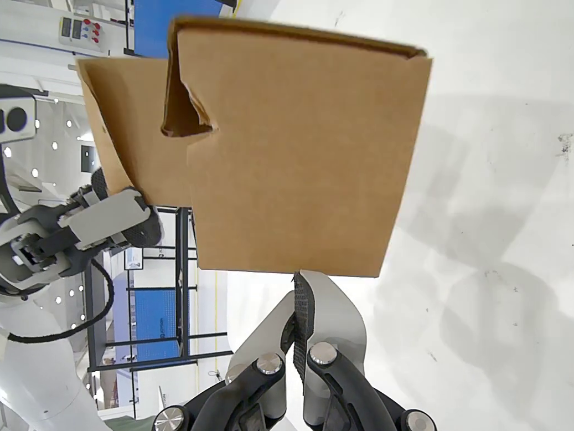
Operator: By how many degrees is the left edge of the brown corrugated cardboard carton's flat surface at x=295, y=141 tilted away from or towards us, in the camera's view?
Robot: 2° towards us.
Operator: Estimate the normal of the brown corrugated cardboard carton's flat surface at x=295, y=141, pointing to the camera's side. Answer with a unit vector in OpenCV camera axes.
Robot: x=0.01, y=0.35, z=-0.94
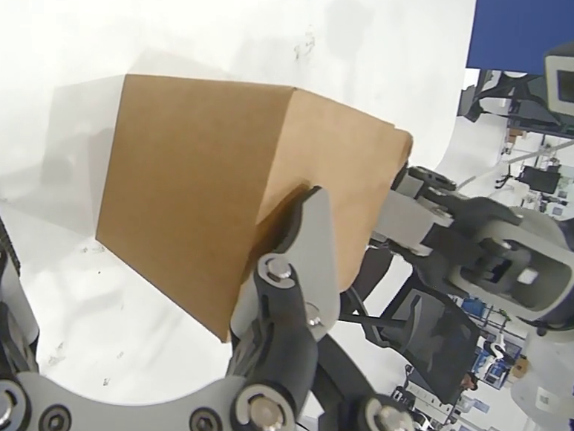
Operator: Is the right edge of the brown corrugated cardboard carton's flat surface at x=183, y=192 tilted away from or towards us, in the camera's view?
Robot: Towards us.
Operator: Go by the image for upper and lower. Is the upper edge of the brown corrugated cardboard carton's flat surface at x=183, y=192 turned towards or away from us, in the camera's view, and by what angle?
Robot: 1° towards us.
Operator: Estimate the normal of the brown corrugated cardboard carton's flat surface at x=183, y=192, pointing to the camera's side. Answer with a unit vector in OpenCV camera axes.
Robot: x=-0.47, y=0.07, z=-0.88
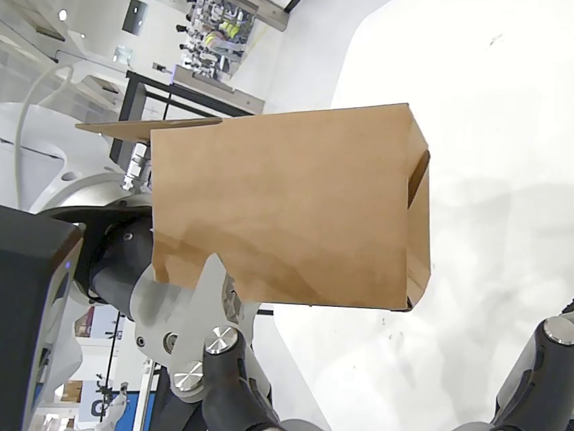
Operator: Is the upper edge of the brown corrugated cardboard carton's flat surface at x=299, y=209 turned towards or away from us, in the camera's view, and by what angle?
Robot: 2° towards us.
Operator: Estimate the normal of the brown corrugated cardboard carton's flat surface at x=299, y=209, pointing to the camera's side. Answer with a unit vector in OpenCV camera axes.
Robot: x=-0.52, y=0.05, z=-0.85
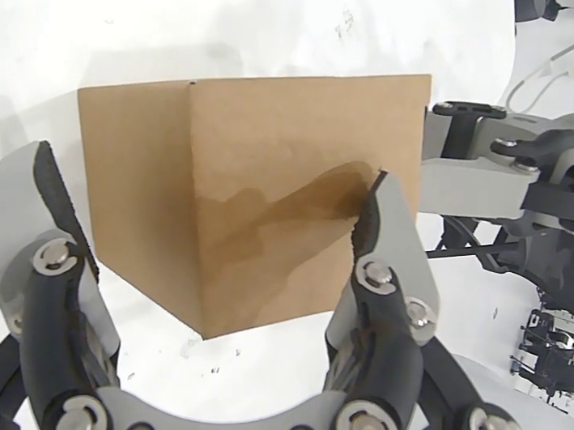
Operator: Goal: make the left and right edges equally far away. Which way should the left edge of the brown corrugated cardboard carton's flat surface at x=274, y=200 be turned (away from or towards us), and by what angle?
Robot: Turn it 34° away from us.
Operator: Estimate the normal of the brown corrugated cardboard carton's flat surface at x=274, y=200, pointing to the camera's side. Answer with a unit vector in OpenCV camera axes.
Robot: x=0.56, y=0.29, z=-0.78
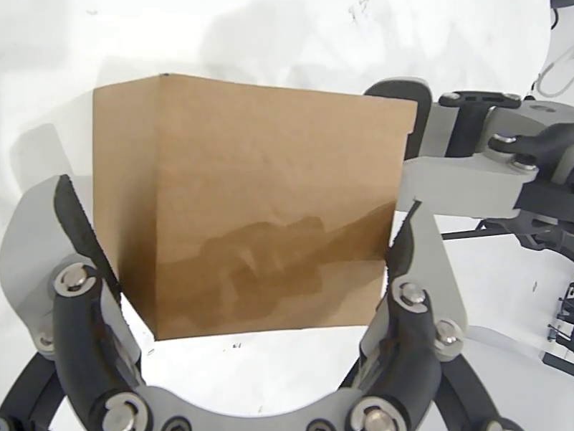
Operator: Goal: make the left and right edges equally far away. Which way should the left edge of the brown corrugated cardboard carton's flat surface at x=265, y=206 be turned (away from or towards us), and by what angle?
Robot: Turn it 19° away from us.
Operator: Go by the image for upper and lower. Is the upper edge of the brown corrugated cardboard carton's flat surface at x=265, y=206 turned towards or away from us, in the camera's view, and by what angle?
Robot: 15° towards us.
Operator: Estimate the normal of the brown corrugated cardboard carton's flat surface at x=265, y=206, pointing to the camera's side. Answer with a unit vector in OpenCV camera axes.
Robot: x=0.37, y=0.27, z=-0.89
